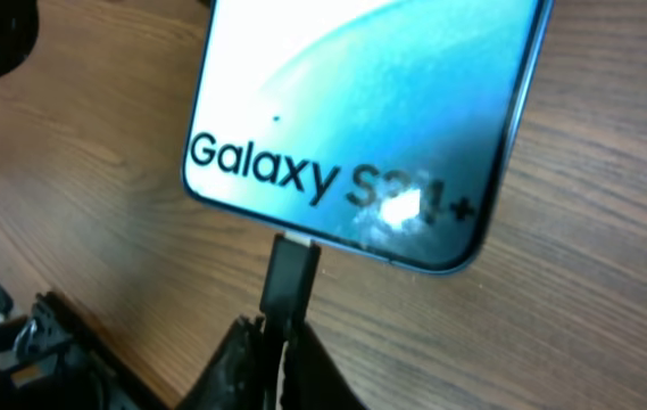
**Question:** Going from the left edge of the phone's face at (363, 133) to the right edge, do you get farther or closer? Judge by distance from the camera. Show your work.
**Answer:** Normal (right, down, forward): x=-0.32, y=0.00, z=-0.95
Result: Closer.

